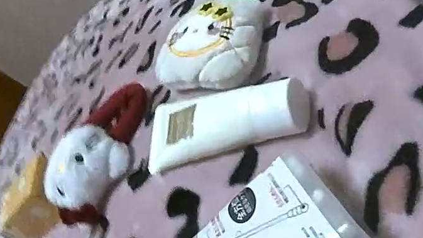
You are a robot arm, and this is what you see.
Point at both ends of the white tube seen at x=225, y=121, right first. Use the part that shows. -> x=310, y=101 and x=142, y=145
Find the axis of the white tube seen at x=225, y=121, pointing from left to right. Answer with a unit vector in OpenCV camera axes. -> x=0.74, y=-0.20, z=-0.64
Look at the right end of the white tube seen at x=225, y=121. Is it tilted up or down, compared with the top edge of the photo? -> Up.
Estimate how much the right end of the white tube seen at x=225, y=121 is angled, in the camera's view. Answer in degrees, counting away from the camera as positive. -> -40
